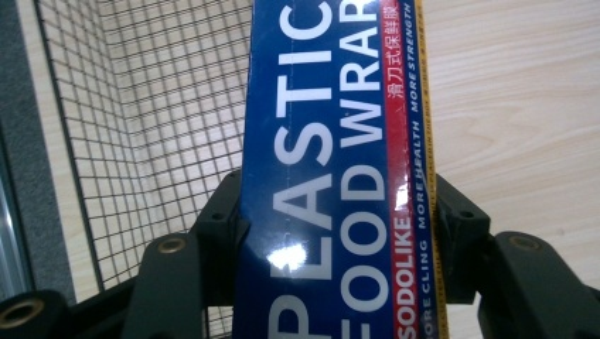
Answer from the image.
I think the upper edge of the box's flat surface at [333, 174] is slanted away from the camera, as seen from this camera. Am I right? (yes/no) yes
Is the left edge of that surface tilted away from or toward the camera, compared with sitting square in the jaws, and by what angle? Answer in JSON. {"direction": "away", "degrees": 6}
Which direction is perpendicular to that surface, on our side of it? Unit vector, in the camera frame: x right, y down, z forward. [-0.11, -0.24, -0.97]
